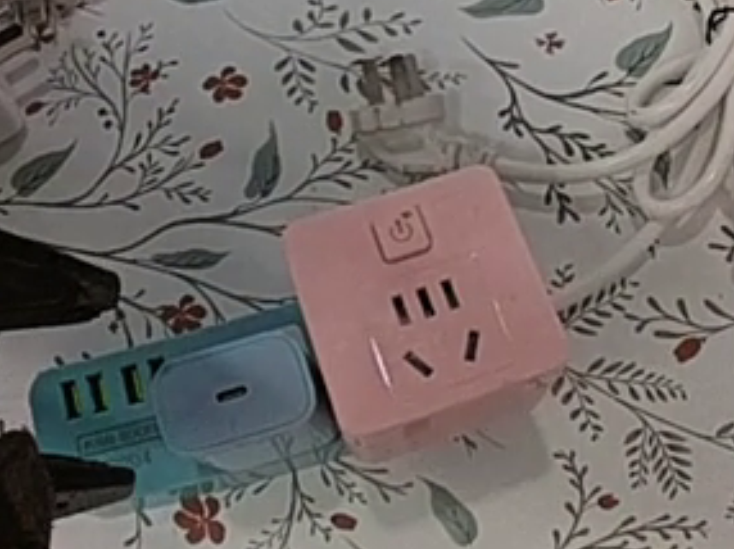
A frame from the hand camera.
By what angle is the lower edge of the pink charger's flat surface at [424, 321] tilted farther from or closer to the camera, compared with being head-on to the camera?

15 deg closer.

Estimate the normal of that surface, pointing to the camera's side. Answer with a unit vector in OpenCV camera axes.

(-0.07, -0.31, -0.95)

